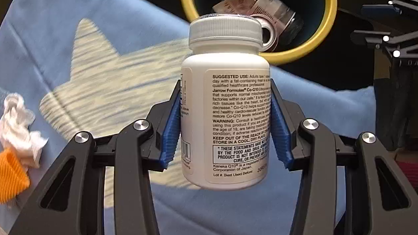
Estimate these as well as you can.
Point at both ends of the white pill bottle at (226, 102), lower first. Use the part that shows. (226, 190) and (226, 14)
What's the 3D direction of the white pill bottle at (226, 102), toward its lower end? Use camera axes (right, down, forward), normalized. (-0.01, 1.00, 0.06)
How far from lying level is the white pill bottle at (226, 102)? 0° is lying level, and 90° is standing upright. 1 degree
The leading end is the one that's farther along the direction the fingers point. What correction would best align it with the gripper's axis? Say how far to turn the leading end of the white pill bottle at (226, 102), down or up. turn it down by 55 degrees
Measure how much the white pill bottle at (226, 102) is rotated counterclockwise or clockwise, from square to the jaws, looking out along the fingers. 0 degrees
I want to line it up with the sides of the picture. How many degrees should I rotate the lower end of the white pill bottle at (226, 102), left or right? 0 degrees
